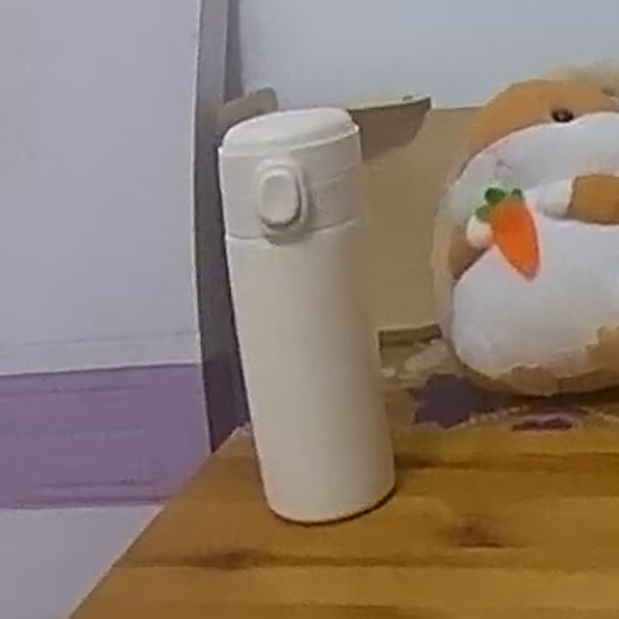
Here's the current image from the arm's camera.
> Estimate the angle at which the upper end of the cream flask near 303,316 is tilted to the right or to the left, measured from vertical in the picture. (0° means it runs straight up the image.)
7 deg to the left.
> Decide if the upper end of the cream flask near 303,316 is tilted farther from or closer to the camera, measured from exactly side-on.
Closer to the camera.
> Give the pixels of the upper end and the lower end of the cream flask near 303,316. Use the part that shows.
282,110 and 335,521
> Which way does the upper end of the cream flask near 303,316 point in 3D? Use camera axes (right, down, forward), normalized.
x=-0.14, y=-0.93, z=-0.33
